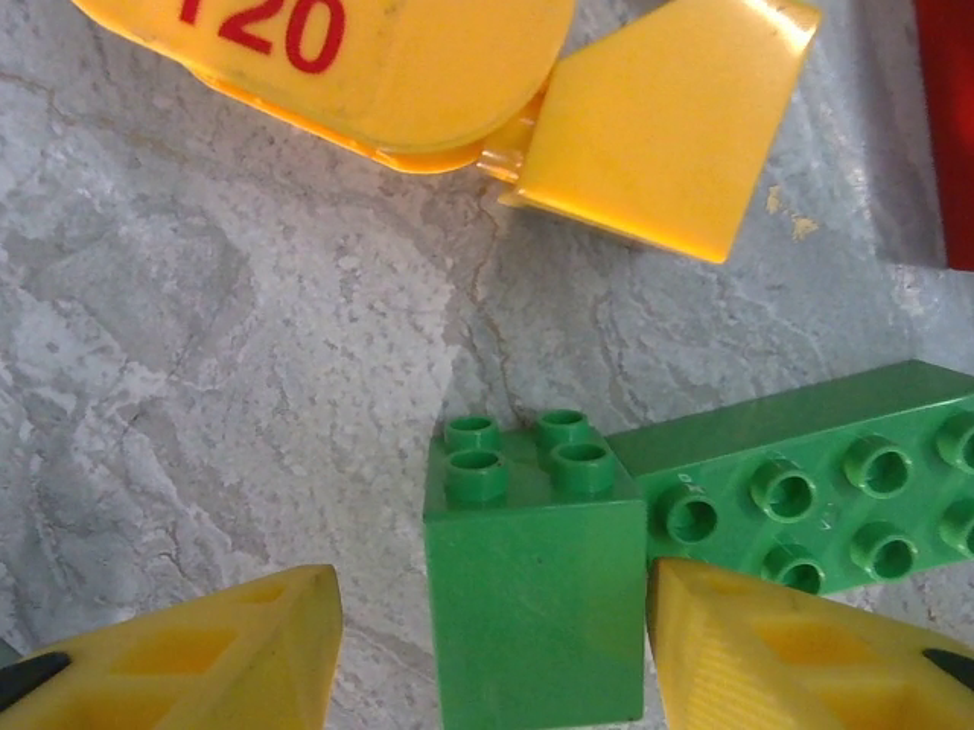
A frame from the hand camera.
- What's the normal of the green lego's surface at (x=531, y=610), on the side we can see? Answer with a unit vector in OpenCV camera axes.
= (0.04, 0.23, -0.97)
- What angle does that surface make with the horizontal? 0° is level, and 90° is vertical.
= 1°
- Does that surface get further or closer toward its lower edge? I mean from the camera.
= Further
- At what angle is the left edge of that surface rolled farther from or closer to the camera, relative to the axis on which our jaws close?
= Closer by 3°
